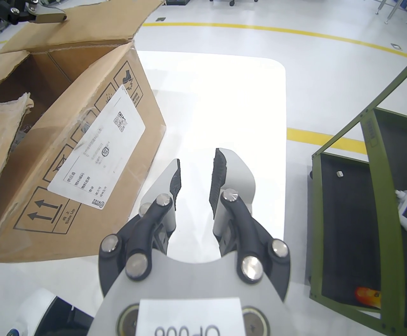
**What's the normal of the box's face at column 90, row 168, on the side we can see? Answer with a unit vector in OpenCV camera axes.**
[0.97, 0.19, -0.17]

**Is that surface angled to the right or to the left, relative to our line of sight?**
right

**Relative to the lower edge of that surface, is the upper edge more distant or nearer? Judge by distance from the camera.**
nearer

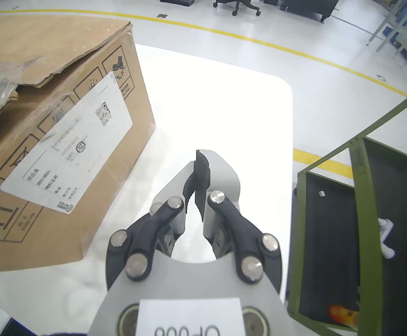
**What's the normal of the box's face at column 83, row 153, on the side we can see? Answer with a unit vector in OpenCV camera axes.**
[0.95, 0.31, -0.07]

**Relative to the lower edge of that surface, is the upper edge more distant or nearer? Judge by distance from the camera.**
nearer

